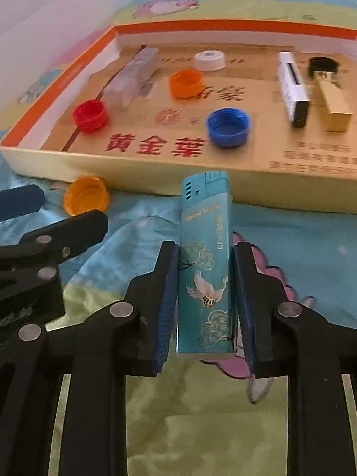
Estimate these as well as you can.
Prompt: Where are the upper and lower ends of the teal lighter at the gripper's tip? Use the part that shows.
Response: (205, 172) and (207, 357)

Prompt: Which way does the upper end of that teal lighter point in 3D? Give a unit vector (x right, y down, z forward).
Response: [0.03, -0.92, 0.39]

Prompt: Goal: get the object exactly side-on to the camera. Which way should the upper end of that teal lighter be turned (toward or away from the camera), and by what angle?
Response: turn it toward the camera by 20°

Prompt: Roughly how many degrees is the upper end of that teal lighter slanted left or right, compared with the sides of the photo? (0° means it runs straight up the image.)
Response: left by 1°

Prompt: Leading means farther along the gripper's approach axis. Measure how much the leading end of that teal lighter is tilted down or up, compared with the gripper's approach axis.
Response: up by 40°

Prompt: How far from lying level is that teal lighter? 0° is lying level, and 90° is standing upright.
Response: 7°

